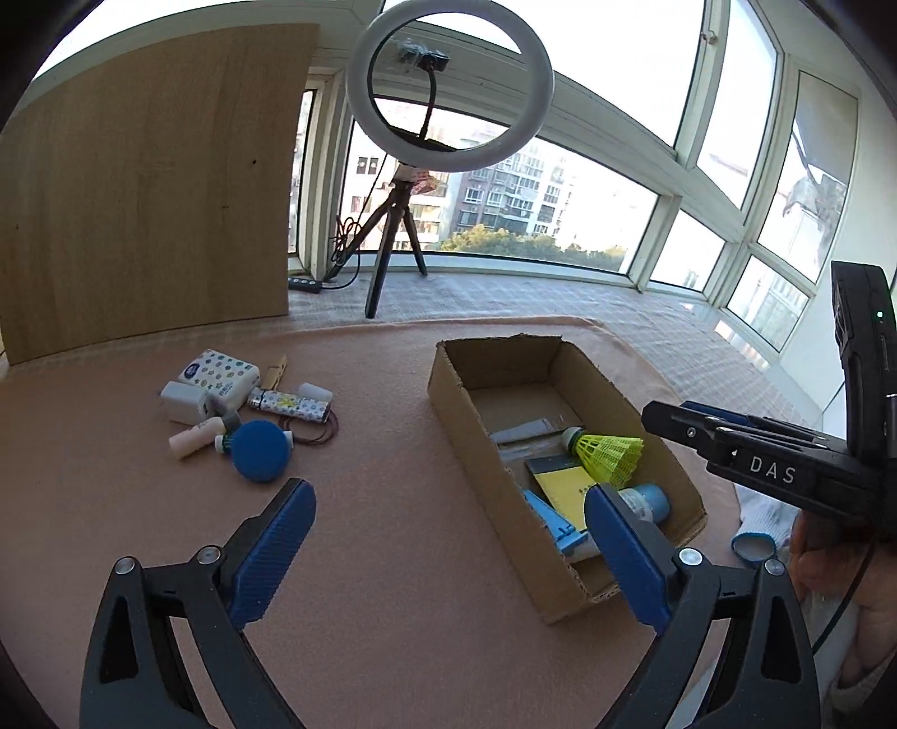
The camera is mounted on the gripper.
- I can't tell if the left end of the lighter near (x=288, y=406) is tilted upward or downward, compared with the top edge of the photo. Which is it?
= Up
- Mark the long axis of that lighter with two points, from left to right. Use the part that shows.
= (x=247, y=396) and (x=330, y=415)
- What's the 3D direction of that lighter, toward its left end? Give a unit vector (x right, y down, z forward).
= x=-0.98, y=-0.18, z=-0.05
